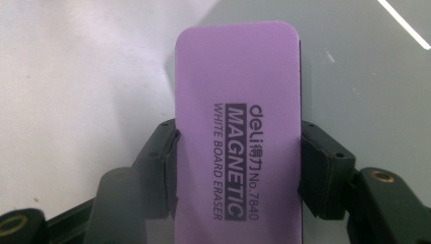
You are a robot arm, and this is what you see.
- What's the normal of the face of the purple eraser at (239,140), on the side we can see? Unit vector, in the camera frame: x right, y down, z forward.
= (-0.15, -0.03, -0.99)
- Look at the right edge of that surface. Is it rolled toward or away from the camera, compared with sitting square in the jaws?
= toward the camera
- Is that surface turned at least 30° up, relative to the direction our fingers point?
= no
